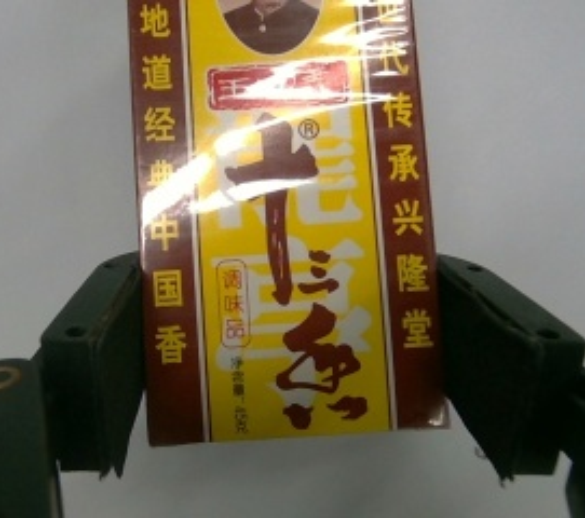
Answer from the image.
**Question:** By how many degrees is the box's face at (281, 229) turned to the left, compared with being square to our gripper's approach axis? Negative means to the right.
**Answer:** 2

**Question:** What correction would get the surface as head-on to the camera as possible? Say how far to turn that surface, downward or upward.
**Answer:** turn it 6° downward

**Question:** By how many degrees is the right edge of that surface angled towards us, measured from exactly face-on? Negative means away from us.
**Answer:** -3

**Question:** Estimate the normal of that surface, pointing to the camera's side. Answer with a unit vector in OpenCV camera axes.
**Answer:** x=0.08, y=-0.04, z=-1.00

